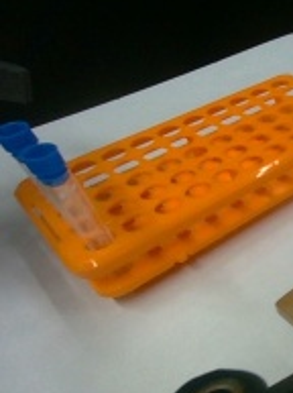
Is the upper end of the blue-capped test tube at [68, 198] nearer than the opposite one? Yes.
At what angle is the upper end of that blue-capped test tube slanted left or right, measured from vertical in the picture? Left by 35°.
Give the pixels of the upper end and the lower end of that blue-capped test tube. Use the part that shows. [31, 146] and [102, 247]
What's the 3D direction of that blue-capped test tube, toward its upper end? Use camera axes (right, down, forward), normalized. (-0.29, -0.69, -0.66)
